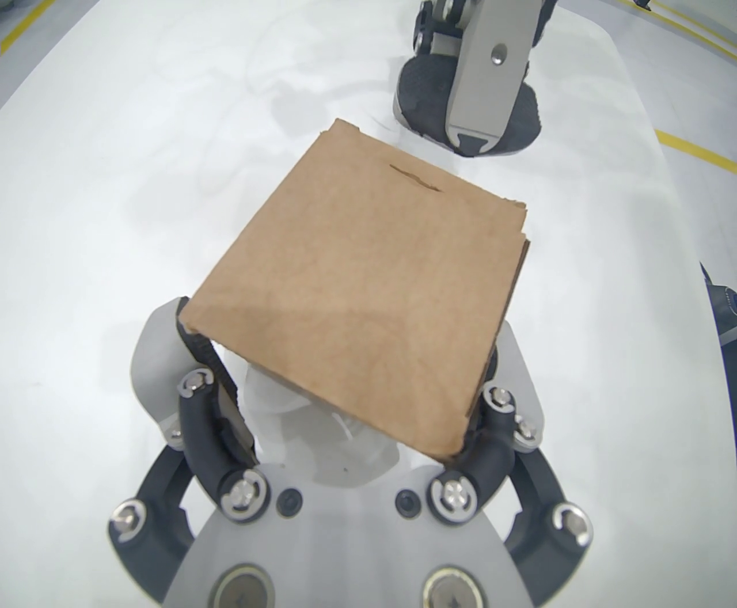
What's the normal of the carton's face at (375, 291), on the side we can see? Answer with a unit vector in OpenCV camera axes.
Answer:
(0.18, -0.34, -0.92)
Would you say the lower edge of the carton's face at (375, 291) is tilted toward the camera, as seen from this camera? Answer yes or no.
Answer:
Yes
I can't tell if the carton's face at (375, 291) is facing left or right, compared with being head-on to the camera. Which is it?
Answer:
Right
